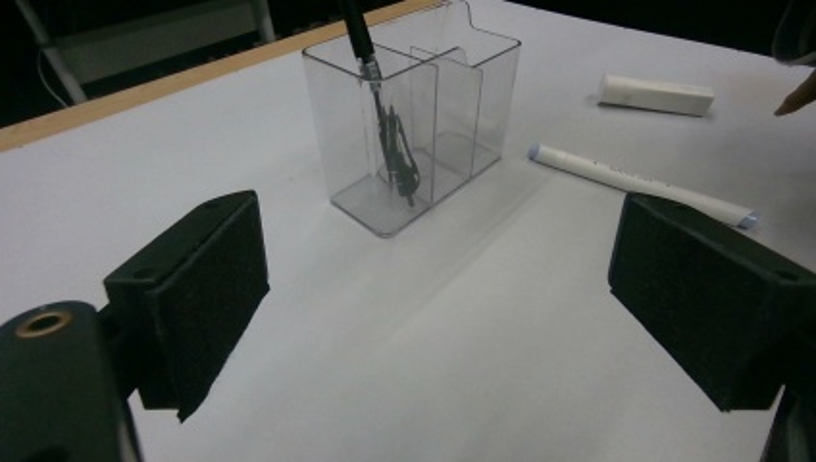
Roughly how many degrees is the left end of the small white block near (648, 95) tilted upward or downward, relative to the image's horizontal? 7° upward
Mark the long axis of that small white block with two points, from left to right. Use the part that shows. (590, 88) and (713, 103)
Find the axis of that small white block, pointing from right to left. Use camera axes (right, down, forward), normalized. [-0.98, -0.17, 0.14]
